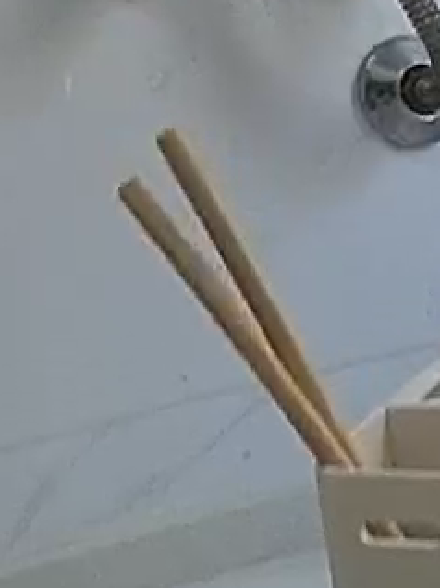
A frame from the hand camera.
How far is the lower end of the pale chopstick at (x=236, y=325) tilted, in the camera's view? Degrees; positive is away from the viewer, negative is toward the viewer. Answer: 7
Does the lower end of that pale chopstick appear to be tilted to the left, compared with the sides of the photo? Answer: no
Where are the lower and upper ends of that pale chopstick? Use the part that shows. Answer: (x=343, y=472) and (x=125, y=182)
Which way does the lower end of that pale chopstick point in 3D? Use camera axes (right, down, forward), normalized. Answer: [0.59, 0.80, 0.09]
